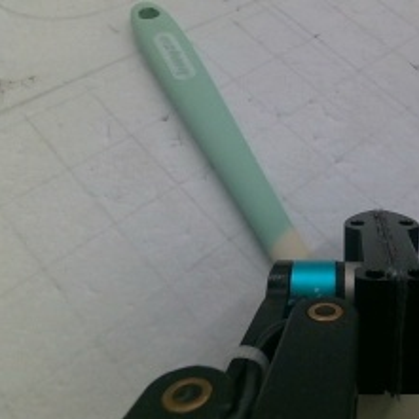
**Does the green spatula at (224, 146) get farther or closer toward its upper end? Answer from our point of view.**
Farther.

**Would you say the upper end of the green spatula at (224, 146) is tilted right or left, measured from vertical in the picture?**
Left.

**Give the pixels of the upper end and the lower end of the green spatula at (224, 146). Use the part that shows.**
(138, 3) and (295, 264)

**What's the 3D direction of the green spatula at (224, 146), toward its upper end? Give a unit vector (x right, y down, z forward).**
x=-0.40, y=-0.76, z=0.51

